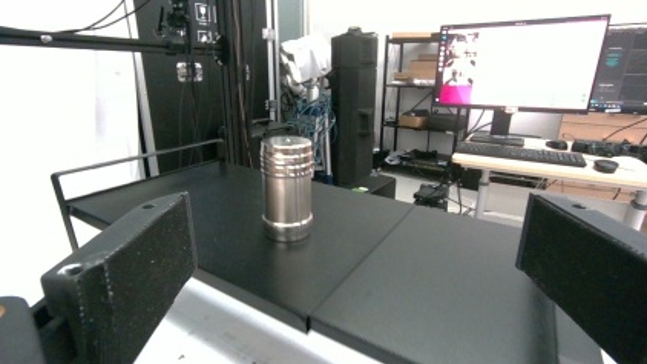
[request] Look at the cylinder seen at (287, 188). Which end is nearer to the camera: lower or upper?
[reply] upper
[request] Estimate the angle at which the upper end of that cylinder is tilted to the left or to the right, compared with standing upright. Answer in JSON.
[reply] {"direction": "right", "degrees": 1}
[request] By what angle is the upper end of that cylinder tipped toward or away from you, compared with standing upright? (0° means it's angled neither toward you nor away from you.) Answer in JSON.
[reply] {"direction": "away", "degrees": 1}
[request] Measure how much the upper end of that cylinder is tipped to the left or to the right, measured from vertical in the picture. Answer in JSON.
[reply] {"direction": "left", "degrees": 1}
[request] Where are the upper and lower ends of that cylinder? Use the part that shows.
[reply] (286, 135) and (288, 241)
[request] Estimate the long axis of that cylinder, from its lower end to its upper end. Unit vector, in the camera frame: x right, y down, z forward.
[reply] (0.02, -0.95, -0.31)
